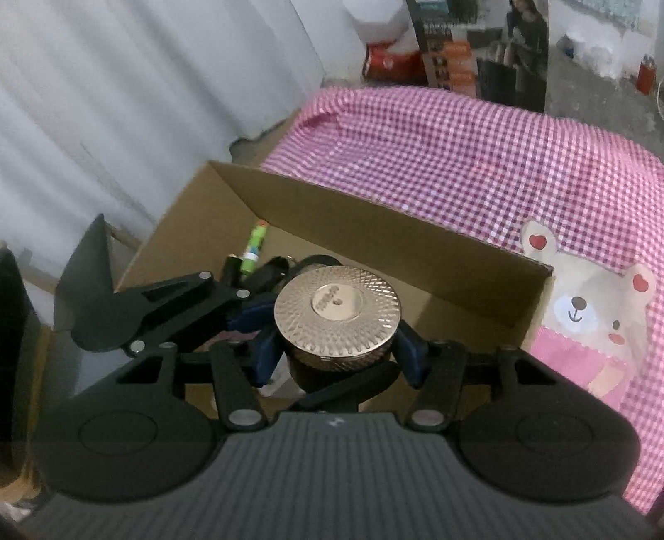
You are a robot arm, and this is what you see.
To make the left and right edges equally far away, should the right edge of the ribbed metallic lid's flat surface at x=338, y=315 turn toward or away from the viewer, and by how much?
turn it 1° away from the viewer
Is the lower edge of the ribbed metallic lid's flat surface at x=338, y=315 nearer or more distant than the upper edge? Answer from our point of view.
nearer
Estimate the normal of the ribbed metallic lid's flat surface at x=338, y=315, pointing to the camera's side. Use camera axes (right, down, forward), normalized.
x=-0.02, y=-0.75, z=-0.66
